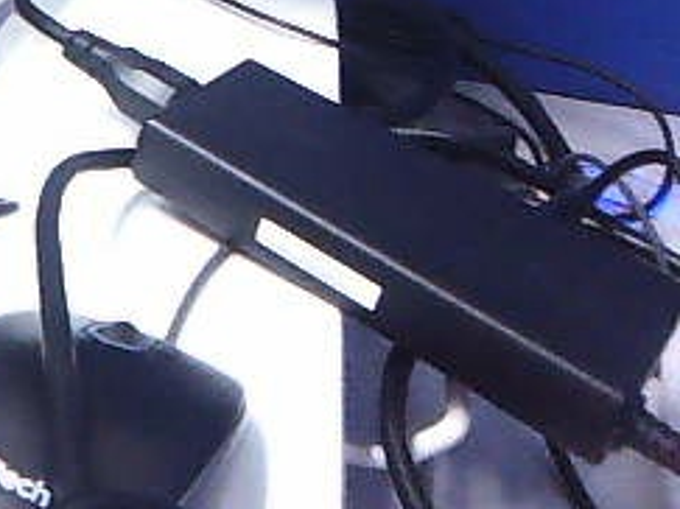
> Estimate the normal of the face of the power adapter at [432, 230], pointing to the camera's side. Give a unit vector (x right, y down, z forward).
x=0.31, y=-0.76, z=-0.57
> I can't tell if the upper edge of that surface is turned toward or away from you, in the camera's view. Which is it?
away
